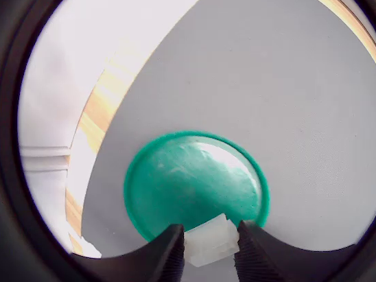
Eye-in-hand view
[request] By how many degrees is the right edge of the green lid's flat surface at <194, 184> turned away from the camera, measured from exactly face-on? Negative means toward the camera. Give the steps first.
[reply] Normal (right, down, forward): x=-0.16, y=0.00, z=-0.99
Result: -8
